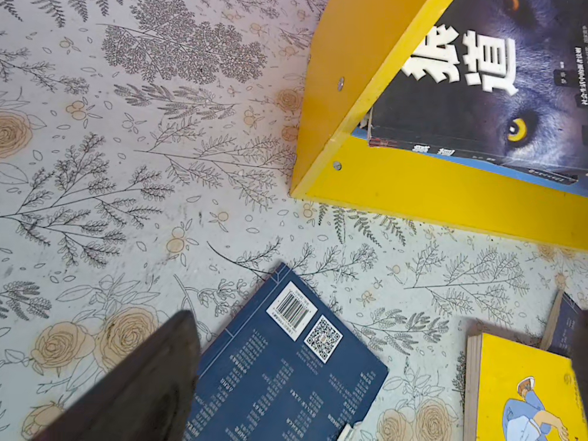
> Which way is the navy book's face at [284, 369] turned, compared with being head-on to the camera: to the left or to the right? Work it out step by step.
Normal (right, down, forward): (0.24, -0.31, -0.92)
Result: right
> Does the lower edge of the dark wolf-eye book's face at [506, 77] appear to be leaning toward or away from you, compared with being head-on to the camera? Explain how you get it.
Normal (right, down, forward): (-0.10, -0.10, -0.99)
Result: toward
